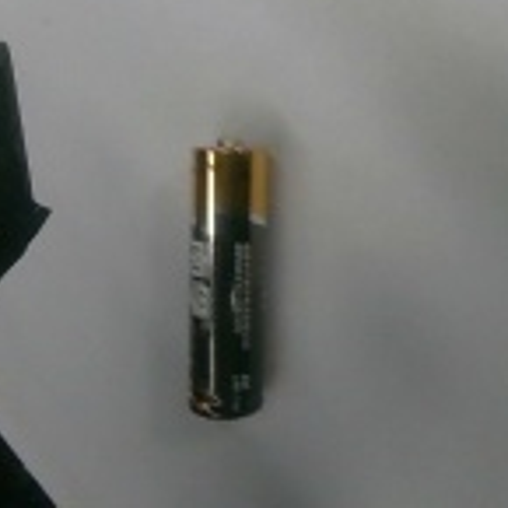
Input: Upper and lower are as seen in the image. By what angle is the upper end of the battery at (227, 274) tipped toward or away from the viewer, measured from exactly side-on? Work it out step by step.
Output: Ends: upper (231, 141); lower (223, 418)
Axis, lower to upper (right, down, forward): [0.02, -0.99, -0.13]
Result: 9° toward.
